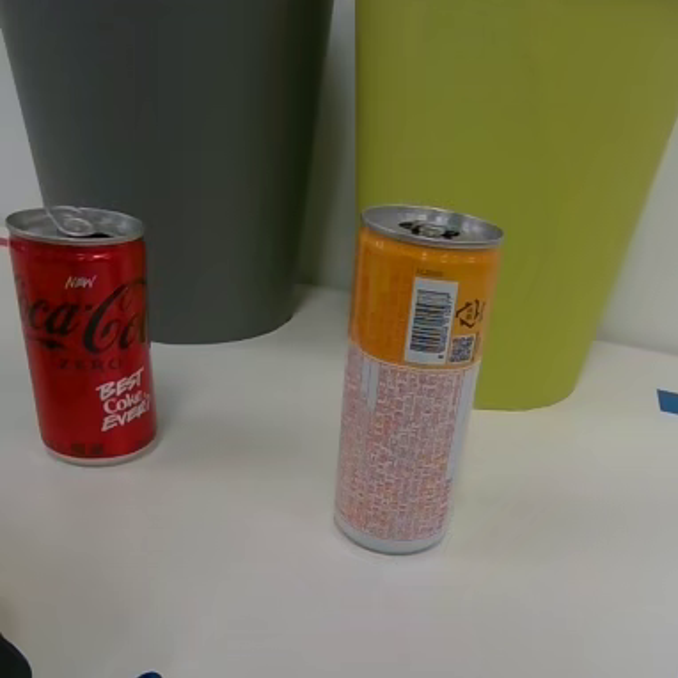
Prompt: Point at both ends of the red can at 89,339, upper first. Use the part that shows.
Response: 78,207 and 99,463

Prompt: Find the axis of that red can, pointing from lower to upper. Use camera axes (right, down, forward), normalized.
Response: (0.12, -0.93, -0.35)

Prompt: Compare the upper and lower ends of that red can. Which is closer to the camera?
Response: the upper end

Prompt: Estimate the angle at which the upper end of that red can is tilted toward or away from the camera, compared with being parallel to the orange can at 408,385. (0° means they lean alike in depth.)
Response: 1 degree away from the camera

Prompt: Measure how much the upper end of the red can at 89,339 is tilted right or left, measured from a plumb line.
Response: 2 degrees right

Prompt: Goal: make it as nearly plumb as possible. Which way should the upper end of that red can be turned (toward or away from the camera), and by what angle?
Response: 0 degrees

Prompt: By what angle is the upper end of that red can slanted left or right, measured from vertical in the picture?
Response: 5 degrees left

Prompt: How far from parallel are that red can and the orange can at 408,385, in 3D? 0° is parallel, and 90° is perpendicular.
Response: 2 degrees

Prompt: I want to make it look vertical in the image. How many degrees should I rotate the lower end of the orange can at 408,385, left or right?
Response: turn it 9 degrees right

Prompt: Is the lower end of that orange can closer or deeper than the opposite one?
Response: deeper

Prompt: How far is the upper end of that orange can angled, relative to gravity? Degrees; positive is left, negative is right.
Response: -1

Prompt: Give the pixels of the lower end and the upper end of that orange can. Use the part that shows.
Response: 382,551 and 435,208

